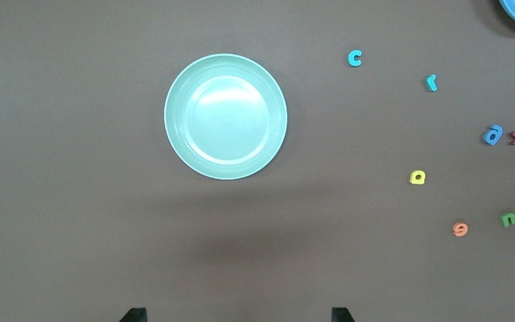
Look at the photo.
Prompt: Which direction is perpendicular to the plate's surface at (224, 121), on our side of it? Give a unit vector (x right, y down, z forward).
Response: [0.05, 0.12, -0.99]

